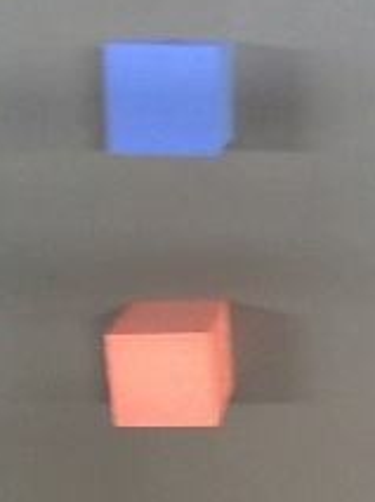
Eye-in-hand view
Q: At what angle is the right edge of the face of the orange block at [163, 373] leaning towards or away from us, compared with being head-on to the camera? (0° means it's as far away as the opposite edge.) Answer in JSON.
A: {"direction": "towards", "degrees": 13}
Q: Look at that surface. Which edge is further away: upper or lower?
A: the lower edge
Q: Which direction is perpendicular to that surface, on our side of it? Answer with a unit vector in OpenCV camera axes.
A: x=-0.20, y=0.26, z=-0.94
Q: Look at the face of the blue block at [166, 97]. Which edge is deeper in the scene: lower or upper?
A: the lower edge
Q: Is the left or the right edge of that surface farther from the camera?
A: the left edge
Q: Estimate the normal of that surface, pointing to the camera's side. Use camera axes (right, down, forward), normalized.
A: x=-0.21, y=0.30, z=-0.93
